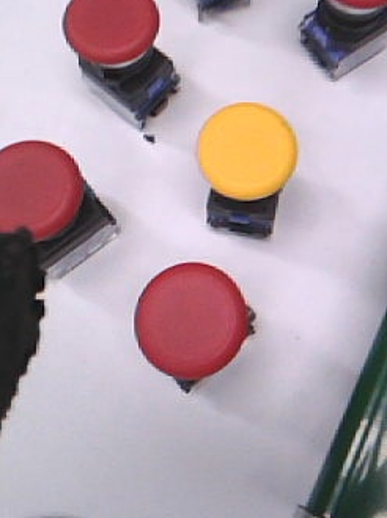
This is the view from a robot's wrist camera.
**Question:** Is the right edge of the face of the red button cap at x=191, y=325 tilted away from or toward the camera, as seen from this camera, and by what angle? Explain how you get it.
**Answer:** Normal (right, down, forward): (-0.01, -0.23, -0.97)
Result: toward by 1 deg

